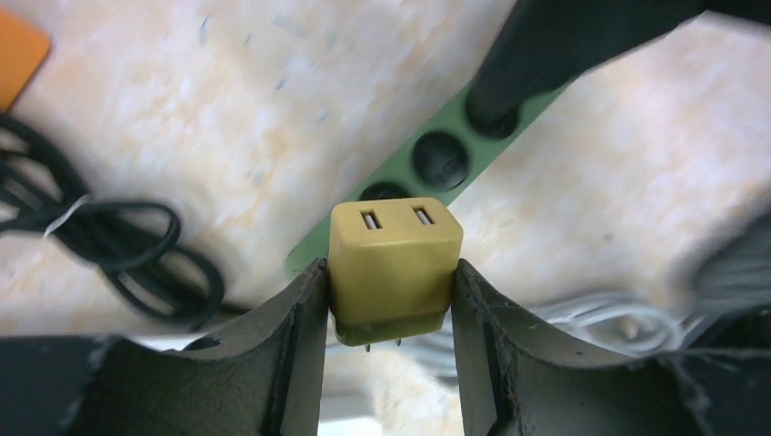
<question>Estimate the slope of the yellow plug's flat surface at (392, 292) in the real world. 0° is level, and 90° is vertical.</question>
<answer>32°</answer>
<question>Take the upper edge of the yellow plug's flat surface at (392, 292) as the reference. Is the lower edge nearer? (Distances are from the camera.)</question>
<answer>no</answer>
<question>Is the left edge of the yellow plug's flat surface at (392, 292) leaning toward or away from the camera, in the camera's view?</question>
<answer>toward the camera</answer>
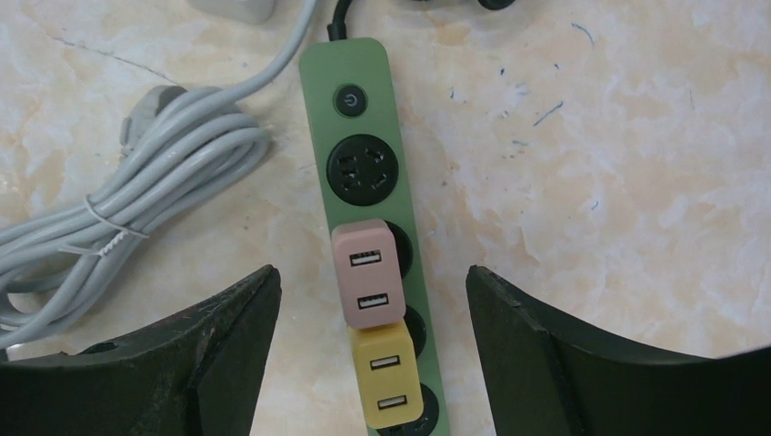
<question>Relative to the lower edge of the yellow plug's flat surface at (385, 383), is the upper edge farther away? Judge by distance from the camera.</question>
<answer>no</answer>
